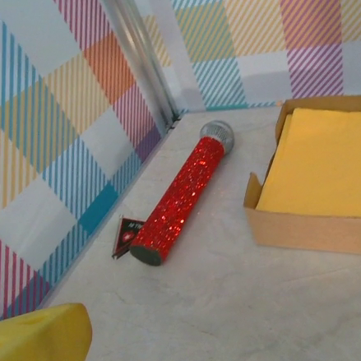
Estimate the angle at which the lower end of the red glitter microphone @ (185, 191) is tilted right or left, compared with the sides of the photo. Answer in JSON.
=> {"direction": "left", "degrees": 32}
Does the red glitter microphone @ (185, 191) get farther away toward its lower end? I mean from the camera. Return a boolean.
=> false
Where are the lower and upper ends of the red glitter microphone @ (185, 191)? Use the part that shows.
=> (140, 261) and (228, 124)
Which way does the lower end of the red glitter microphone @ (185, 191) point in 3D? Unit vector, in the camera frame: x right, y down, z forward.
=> [-0.45, 0.68, -0.58]
